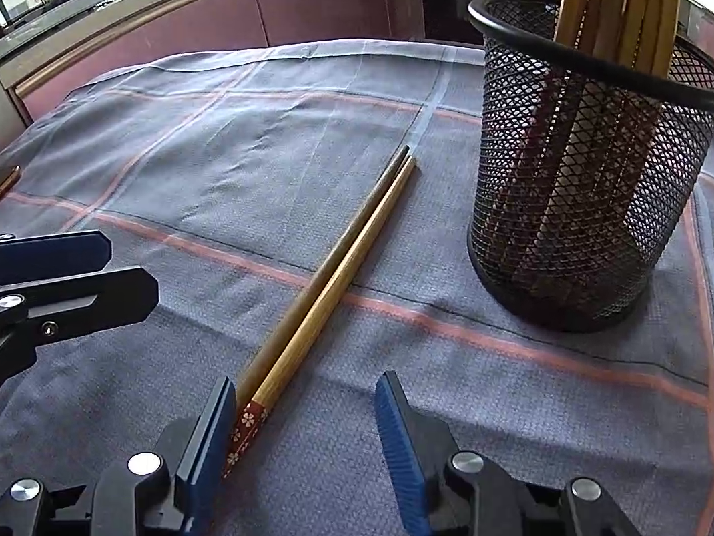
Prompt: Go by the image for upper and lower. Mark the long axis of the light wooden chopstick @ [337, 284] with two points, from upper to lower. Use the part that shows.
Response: [415, 157] and [257, 410]

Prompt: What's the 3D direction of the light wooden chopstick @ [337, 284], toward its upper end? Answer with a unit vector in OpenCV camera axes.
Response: (0.42, -0.69, 0.59)

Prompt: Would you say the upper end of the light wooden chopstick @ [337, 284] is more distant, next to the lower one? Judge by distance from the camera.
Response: yes

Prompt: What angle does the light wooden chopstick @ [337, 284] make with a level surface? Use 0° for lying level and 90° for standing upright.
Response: 1°

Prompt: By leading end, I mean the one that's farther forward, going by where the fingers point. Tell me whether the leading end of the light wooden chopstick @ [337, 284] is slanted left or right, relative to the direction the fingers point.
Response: right

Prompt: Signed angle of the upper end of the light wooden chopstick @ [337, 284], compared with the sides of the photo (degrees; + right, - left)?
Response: 32

